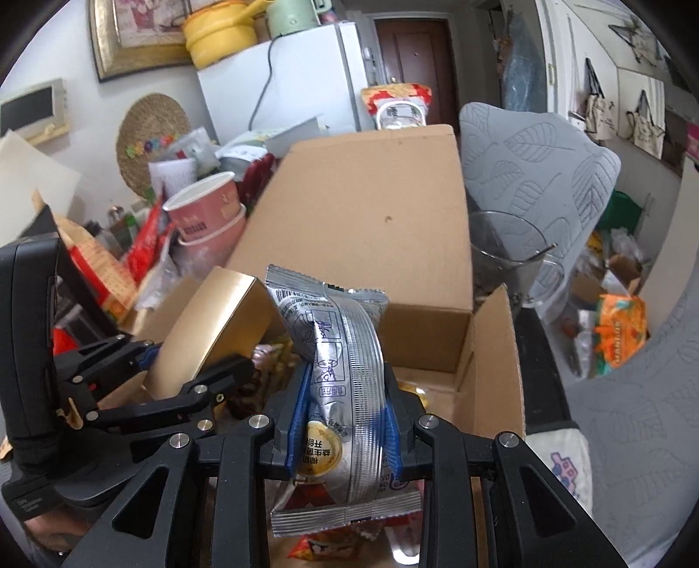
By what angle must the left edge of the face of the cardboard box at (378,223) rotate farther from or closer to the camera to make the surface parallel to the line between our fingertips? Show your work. Normal (right, down, forward): (-0.25, -0.47, -0.84)
Line between the fingertips: (1.00, 0.00, 0.02)
Result: turn it 16 degrees closer to the camera
